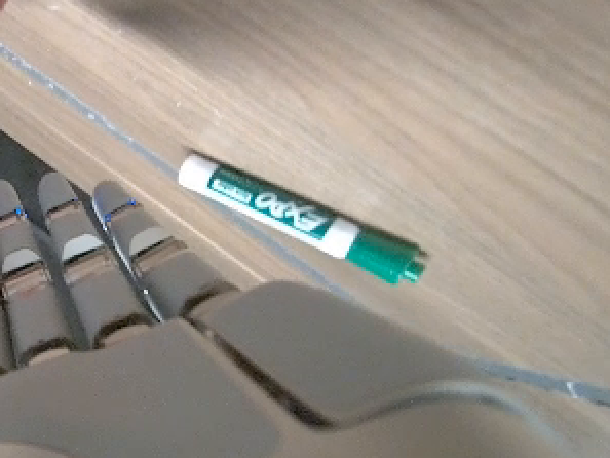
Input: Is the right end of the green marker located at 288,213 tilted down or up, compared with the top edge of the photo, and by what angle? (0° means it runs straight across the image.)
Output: down by 24°
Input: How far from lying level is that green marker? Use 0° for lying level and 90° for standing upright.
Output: 0°
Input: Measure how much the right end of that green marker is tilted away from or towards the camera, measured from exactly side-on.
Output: towards the camera by 10°
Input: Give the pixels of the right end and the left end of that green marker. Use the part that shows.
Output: 422,272 and 182,165
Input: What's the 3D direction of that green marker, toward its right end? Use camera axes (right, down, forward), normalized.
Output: [0.88, 0.46, -0.13]
